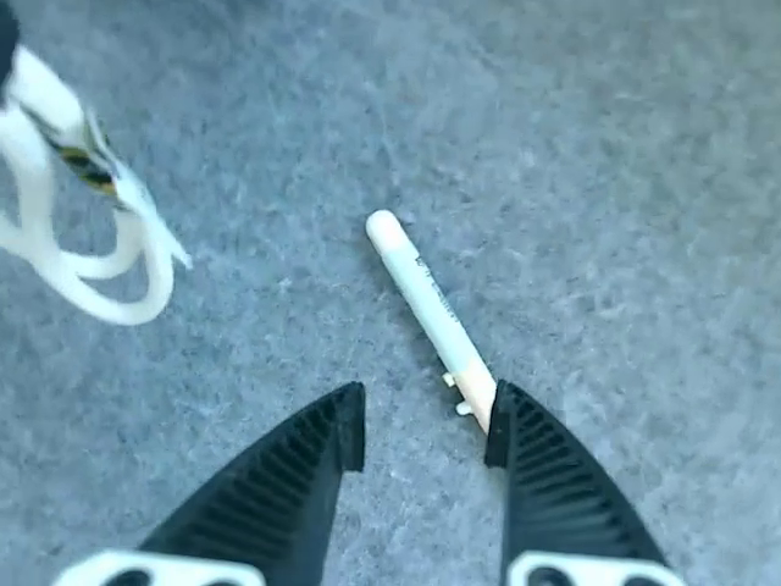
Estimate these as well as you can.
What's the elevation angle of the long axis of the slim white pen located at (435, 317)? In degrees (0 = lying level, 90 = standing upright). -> 2°
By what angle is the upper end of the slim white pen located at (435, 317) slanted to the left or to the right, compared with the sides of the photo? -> 31° left
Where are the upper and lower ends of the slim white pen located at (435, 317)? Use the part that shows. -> (373, 213) and (500, 424)
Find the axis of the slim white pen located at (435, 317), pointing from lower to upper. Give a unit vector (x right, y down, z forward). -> [-0.51, -0.86, 0.04]
